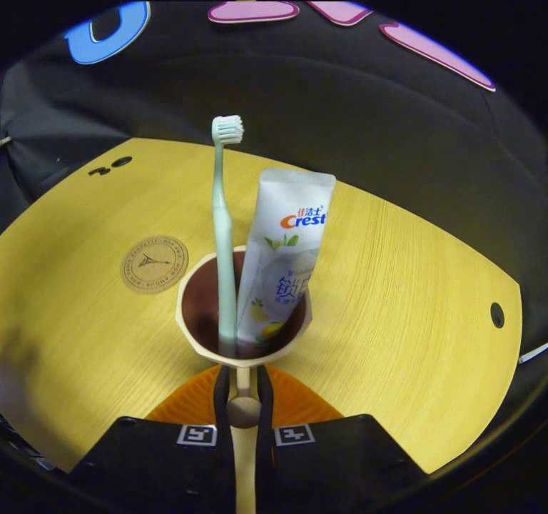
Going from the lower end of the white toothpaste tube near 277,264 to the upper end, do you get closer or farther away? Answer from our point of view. Closer
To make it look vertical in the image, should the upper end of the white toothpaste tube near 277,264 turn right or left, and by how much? Turn it 17 degrees left
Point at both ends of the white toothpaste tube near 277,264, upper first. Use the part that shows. 302,168 and 246,359
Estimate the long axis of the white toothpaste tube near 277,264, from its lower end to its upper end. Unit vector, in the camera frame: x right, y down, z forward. [0.21, -0.86, -0.47]
